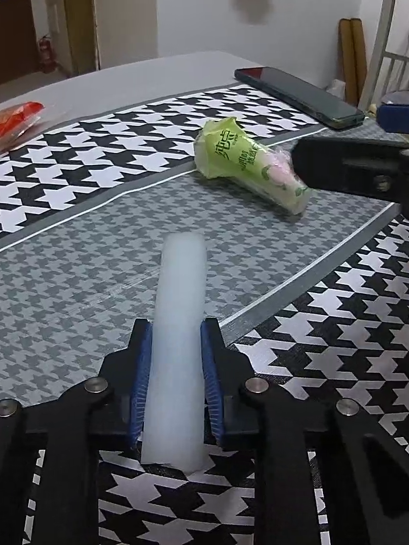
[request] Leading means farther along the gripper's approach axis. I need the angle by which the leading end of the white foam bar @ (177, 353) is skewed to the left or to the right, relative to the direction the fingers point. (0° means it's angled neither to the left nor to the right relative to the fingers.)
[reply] 4 degrees right
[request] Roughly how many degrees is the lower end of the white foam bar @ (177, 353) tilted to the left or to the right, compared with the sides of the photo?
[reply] 3 degrees left
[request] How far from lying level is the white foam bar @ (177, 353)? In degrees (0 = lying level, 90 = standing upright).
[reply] 0 degrees
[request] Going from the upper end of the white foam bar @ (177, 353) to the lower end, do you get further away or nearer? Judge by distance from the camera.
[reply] Nearer
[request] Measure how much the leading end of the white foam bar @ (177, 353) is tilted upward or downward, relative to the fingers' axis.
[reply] 36 degrees up
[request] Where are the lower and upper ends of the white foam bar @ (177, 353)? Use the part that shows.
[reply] (170, 472) and (183, 232)
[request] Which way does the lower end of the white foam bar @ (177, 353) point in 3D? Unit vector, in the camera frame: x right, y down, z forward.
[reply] x=0.00, y=0.83, z=-0.56
